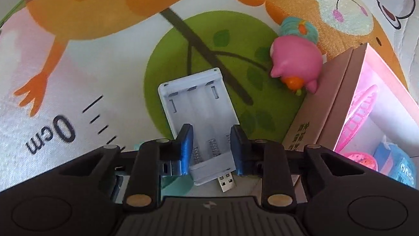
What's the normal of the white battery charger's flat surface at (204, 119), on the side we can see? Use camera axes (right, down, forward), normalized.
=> (0.16, -0.11, -0.98)
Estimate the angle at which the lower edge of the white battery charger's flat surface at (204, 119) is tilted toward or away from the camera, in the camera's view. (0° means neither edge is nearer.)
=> toward by 6 degrees
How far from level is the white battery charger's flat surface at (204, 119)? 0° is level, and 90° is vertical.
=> 6 degrees
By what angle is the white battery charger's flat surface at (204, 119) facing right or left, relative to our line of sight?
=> right by 8 degrees
